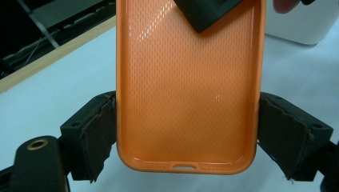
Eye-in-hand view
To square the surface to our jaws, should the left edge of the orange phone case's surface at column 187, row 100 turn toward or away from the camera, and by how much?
Turn it 4 degrees toward the camera.
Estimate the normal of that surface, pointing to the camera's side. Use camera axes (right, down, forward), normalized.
(-0.06, 0.00, -1.00)
